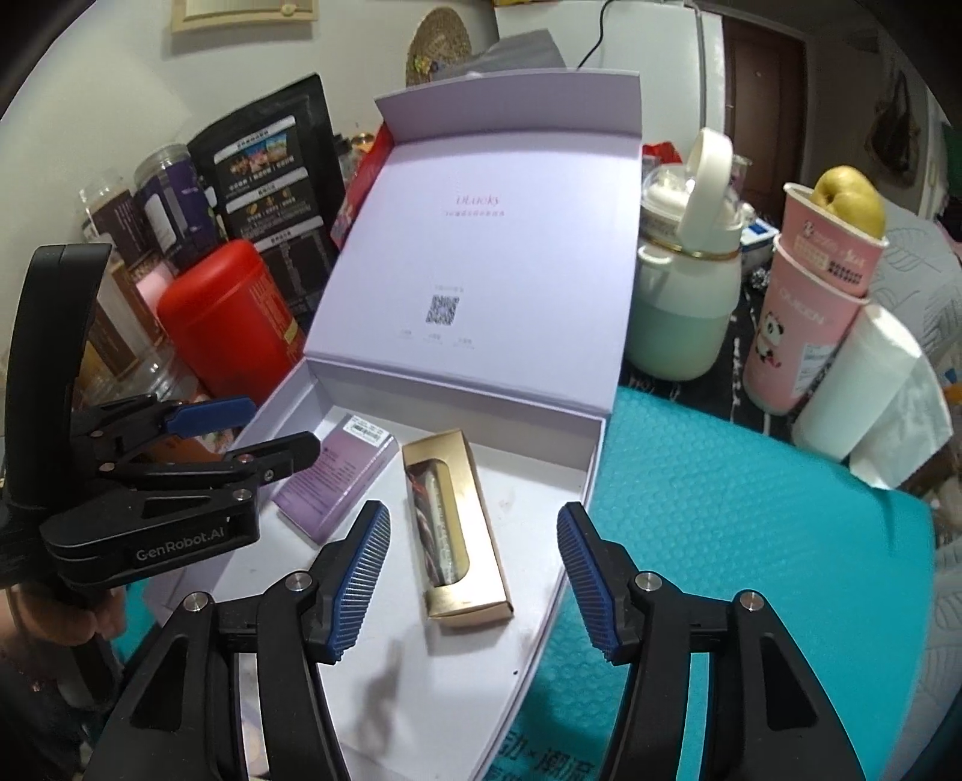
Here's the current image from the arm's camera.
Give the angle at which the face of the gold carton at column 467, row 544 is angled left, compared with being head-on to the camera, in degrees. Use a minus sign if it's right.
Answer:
13
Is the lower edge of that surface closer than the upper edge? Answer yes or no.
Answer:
Yes.
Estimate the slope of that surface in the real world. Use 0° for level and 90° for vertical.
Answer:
3°.
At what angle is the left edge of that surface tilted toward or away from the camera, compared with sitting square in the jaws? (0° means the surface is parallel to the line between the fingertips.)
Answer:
12° away from the camera.
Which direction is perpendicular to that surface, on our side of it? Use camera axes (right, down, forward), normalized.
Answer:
(-0.19, -0.66, -0.72)
